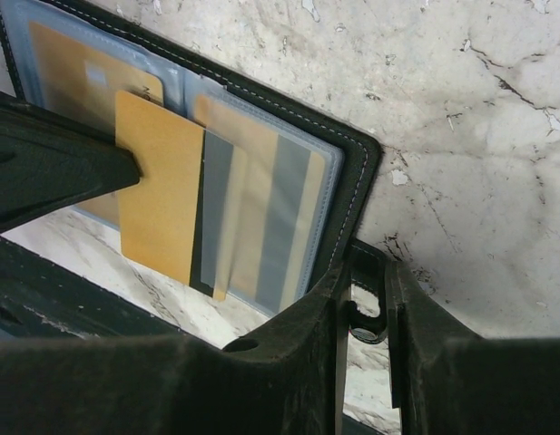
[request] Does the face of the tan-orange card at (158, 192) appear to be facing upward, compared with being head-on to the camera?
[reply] no
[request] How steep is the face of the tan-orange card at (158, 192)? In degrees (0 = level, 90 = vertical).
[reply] 5°
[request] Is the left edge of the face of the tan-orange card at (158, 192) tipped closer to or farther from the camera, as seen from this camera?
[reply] farther
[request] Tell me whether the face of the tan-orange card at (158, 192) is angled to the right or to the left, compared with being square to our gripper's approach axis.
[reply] left
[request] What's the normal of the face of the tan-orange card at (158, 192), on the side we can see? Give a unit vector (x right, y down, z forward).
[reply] x=-0.46, y=0.51, z=-0.73
